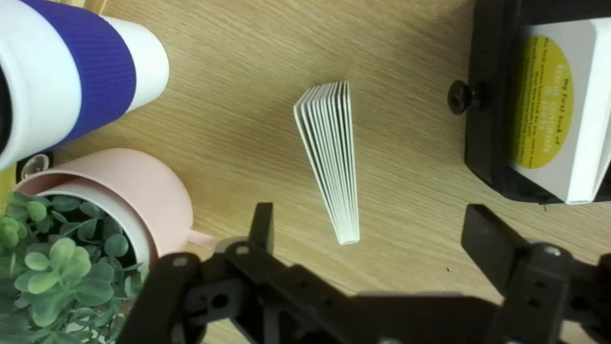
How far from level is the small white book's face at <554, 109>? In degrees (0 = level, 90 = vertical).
77 degrees
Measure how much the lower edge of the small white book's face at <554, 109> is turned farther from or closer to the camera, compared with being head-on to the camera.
farther from the camera by 7 degrees
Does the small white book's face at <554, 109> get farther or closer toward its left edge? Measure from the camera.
farther
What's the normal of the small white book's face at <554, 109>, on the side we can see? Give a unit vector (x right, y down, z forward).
[-0.99, 0.14, -0.06]
